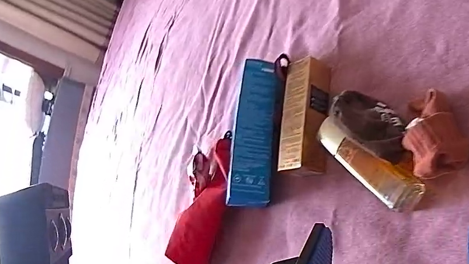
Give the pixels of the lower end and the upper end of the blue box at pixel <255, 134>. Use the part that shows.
<247, 207> and <266, 61>
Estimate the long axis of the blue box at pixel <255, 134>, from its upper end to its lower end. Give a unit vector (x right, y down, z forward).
[-0.14, 0.92, -0.37]
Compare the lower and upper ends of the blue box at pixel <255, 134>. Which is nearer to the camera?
Lower
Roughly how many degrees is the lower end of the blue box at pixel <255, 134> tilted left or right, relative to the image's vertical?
7 degrees left
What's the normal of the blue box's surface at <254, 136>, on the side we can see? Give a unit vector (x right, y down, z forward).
[0.09, -0.36, -0.93]
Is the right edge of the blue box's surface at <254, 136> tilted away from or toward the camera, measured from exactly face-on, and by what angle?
9 degrees away
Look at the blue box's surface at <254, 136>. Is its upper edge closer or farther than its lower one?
Farther
